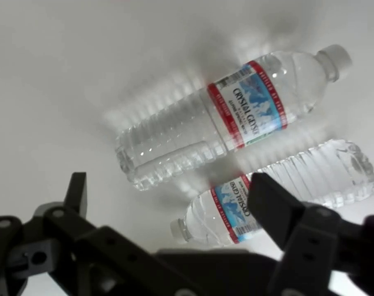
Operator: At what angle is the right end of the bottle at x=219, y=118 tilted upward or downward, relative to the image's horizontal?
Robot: Upward by 28 degrees.
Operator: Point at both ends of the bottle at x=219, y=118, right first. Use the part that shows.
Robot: x=347, y=52 and x=122, y=170
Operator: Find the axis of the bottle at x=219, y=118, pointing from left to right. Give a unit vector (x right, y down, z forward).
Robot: x=0.88, y=-0.46, z=-0.08
